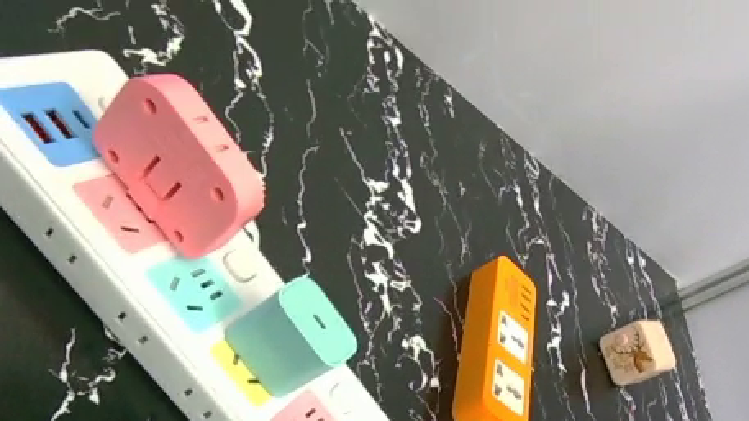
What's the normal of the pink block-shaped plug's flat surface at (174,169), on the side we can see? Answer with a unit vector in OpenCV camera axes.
[-0.52, 0.28, -0.81]
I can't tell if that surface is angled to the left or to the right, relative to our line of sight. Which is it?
Left.
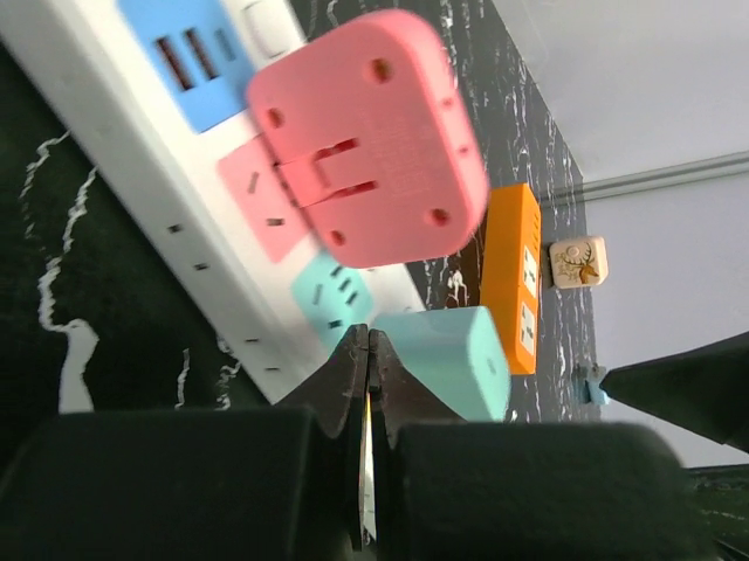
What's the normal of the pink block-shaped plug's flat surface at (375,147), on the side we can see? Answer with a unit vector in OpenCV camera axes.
[-0.40, 0.58, -0.71]
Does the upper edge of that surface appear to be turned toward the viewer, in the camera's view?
Yes.
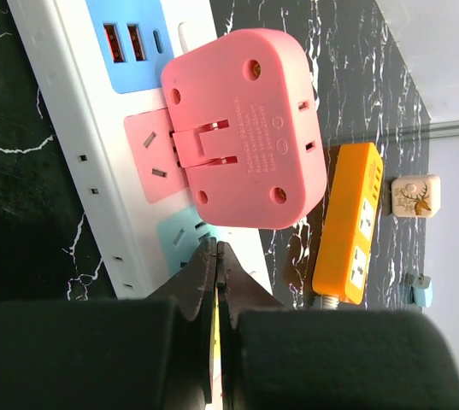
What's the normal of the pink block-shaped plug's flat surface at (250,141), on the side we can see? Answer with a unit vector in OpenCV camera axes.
[-0.58, 0.35, -0.74]
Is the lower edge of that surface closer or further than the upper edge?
Further.
